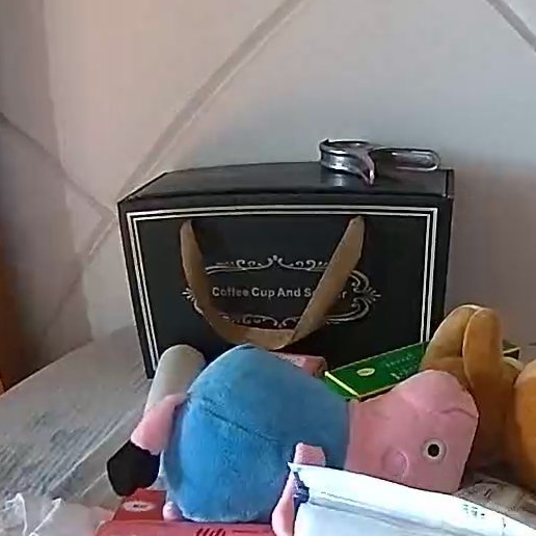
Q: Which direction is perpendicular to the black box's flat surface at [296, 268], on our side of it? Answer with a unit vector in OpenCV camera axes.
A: x=-0.24, y=0.35, z=-0.90
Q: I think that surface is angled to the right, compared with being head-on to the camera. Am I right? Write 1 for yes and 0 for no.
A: 0
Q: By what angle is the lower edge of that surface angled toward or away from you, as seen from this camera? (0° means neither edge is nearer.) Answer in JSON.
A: {"direction": "away", "degrees": 21}
